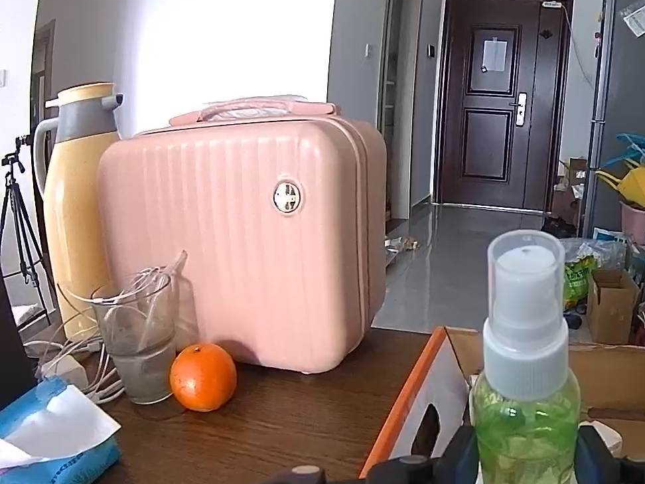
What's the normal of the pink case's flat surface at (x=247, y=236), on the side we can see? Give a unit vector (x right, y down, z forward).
x=-0.38, y=0.28, z=-0.88
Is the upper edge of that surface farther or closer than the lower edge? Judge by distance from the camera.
Closer.
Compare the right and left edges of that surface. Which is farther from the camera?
The left edge.
